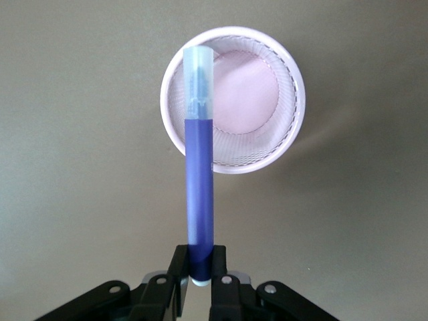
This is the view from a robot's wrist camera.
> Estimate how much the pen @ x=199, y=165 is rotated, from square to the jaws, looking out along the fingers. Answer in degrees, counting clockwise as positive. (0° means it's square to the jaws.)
2
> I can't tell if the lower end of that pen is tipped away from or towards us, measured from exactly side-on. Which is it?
Away.
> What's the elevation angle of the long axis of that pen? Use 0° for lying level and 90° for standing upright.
9°.
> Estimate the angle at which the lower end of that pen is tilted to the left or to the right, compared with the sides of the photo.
0°.
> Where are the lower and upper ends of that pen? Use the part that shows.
x=199, y=285 and x=200, y=45
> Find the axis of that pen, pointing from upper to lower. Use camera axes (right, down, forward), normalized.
x=-0.01, y=0.99, z=0.17
